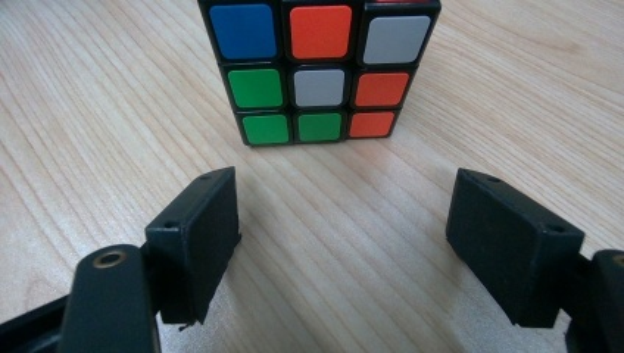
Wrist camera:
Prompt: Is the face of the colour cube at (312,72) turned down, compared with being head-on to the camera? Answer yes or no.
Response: yes

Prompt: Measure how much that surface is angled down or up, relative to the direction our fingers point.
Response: down by 41°

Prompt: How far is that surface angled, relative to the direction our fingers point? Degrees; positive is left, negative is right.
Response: -5

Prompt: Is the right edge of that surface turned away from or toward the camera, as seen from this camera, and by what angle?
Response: away by 5°

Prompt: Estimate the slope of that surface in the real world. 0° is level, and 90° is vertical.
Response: 88°

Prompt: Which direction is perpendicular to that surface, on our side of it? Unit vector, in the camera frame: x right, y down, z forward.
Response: [0.06, 0.86, -0.51]

